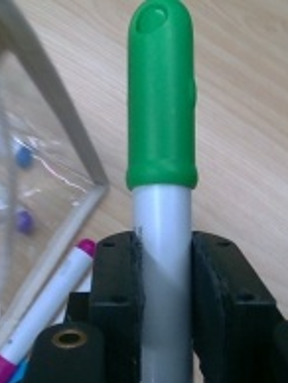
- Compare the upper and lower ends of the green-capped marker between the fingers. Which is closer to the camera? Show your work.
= Ends: lower 160,188; upper 163,0
Axis, upper to lower (right, down, forward): (-0.02, 0.99, -0.16)
Result: The lower end
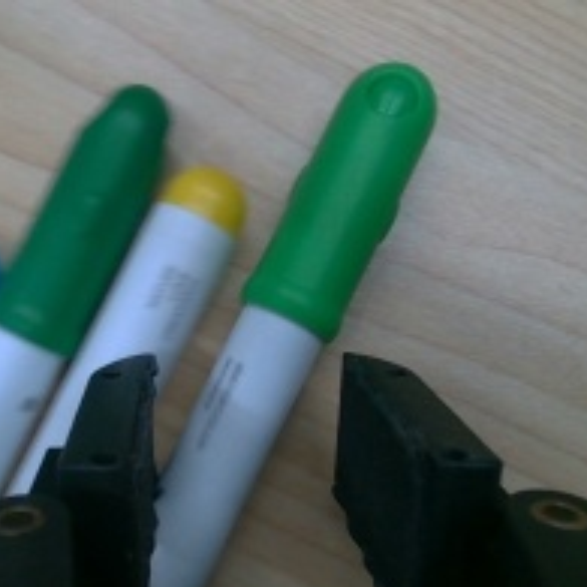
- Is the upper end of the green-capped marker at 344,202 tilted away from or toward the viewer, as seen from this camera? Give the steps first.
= Ends: upper 410,67; lower 284,322
Axis, lower to upper (right, down, forward): (0.43, -0.88, 0.19)
Result: Away from the viewer
